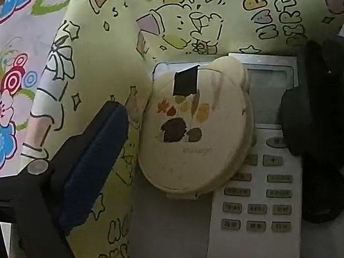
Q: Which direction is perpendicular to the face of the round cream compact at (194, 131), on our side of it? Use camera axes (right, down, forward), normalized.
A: x=-0.61, y=-0.34, z=-0.72
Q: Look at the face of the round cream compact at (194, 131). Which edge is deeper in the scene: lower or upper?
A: Upper.
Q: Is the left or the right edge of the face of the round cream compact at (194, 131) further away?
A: Left.
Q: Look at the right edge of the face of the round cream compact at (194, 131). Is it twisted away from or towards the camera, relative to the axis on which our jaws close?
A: Towards.
